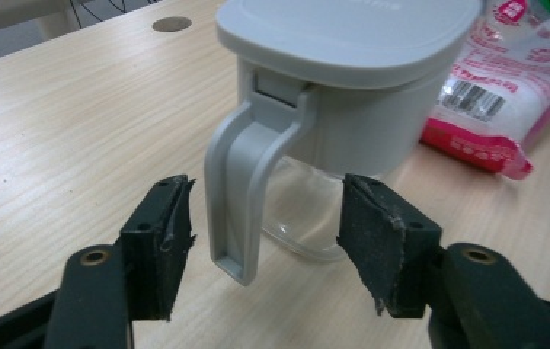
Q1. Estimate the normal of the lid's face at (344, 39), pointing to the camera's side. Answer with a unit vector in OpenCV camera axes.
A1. [0.05, -0.67, -0.74]

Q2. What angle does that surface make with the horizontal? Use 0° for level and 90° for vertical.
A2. 2 degrees

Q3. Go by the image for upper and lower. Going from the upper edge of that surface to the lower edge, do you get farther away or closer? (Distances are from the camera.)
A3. closer

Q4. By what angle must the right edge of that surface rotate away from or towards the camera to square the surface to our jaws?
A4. turn it away from the camera by 2 degrees

